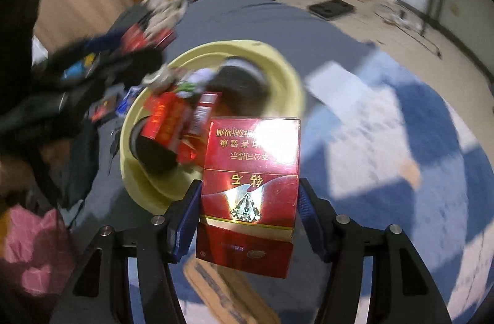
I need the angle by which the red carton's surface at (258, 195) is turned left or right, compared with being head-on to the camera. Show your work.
Normal (right, down, forward): x=-0.18, y=-0.13, z=-0.97
Result: left by 7°

